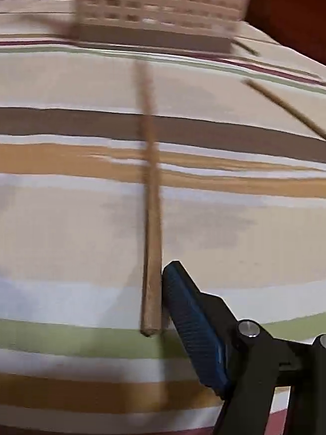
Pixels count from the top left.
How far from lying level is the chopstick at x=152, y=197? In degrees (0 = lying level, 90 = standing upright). 0°
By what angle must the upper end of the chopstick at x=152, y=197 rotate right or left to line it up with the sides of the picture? Turn it right by 2°
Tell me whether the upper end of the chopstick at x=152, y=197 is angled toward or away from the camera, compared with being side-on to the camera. Away from the camera
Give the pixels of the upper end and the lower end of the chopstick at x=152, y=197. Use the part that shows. x=142, y=59 and x=150, y=336
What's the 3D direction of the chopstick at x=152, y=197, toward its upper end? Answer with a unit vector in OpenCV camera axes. x=-0.04, y=-0.80, z=0.60
